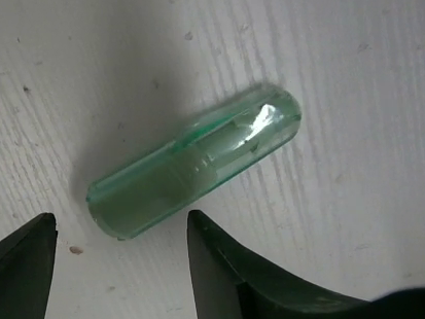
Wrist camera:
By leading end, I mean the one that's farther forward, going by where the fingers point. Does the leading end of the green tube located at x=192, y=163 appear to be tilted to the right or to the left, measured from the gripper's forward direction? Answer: right
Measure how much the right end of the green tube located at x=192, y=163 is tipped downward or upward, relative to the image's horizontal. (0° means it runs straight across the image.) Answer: up by 32°
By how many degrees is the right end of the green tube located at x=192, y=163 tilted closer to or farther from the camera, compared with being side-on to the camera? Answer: farther by 6°
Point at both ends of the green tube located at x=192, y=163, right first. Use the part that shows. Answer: x=294, y=99 and x=96, y=223
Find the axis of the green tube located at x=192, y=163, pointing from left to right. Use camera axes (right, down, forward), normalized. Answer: x=0.84, y=-0.53, z=0.14
